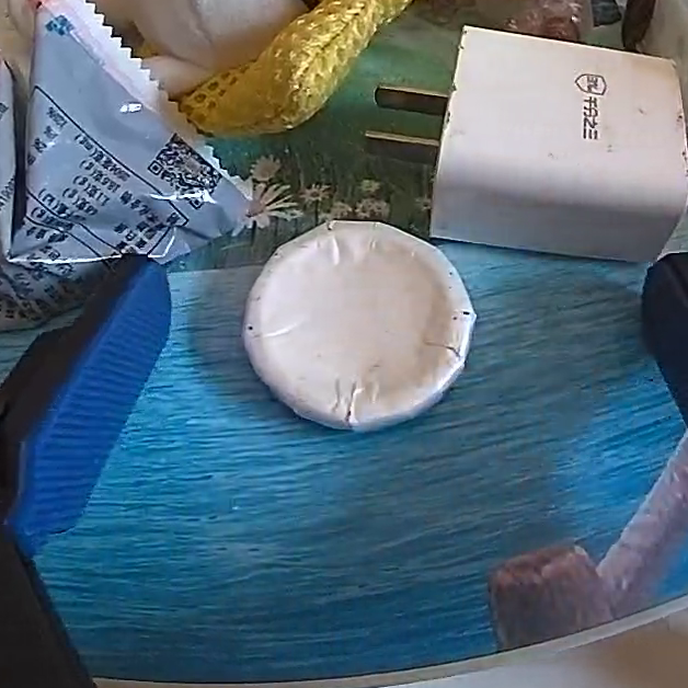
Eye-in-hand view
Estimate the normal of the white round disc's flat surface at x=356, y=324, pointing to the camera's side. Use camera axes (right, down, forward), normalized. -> (-0.08, -0.33, -0.94)
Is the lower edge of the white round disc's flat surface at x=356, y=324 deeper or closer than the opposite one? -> Closer.
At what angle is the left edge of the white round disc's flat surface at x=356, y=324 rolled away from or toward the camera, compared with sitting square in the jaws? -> Away by 1 deg.
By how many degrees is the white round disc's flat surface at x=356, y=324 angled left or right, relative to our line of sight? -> Left by 4 deg.
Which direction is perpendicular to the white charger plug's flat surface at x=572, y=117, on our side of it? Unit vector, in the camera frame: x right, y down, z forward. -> (-0.06, -0.35, -0.93)
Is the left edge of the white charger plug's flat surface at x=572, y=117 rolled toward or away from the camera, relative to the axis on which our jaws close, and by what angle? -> 0 deg.
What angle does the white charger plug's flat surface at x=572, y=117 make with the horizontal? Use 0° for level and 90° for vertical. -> 2 deg.
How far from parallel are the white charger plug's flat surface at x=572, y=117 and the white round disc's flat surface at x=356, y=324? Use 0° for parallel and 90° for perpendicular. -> 2 deg.
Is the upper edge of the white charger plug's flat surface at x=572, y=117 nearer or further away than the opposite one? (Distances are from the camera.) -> Further away.
